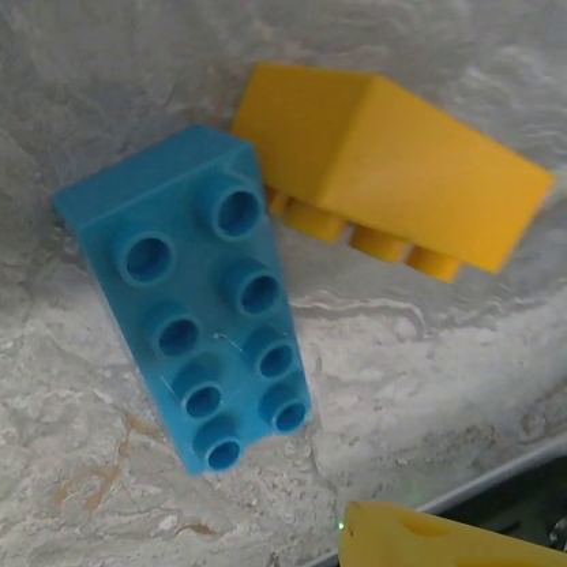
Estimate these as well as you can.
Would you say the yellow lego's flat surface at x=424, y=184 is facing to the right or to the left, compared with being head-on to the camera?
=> right
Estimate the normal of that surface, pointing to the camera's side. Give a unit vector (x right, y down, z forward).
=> (0.53, 0.41, -0.74)
